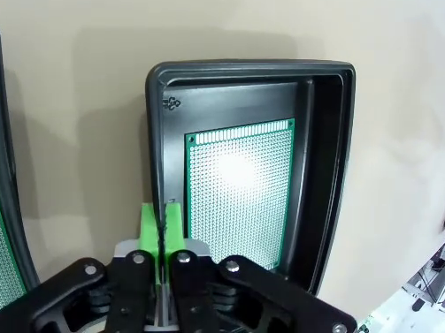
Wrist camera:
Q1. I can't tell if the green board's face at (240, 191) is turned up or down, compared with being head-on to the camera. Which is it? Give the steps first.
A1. Normal (right, down, forward): (0.50, 0.32, -0.80)
Result: down

